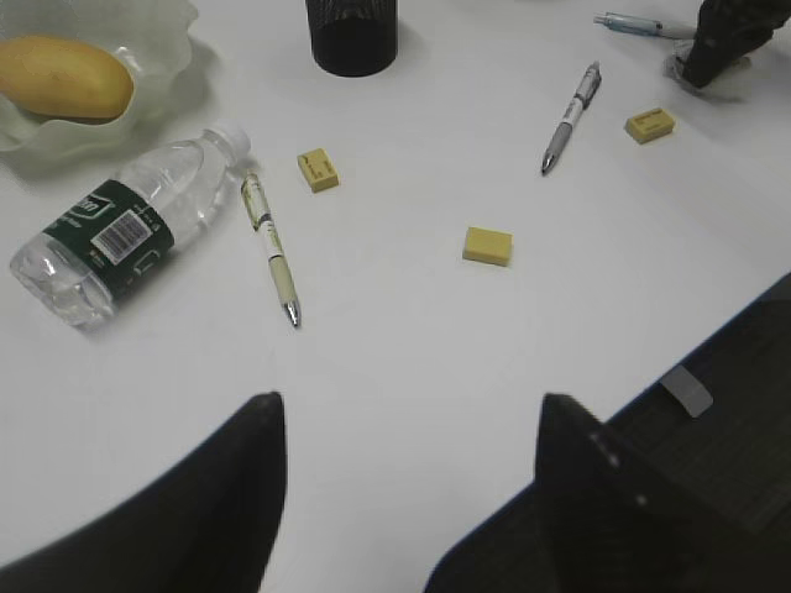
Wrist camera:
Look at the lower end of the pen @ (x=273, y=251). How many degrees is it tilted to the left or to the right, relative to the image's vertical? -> to the right by 20°
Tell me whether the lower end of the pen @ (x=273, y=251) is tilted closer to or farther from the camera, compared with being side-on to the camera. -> closer to the camera
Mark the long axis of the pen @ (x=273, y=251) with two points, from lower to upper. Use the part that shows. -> (x=300, y=326) and (x=245, y=173)
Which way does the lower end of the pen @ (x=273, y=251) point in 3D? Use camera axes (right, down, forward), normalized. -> (0.37, 0.77, -0.52)
